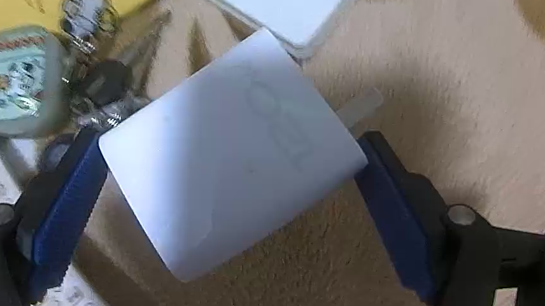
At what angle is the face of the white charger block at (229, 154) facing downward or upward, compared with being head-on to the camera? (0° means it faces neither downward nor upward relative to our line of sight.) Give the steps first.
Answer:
Normal (right, down, forward): x=-0.02, y=-0.11, z=-0.99
Result: Up by 6 deg.
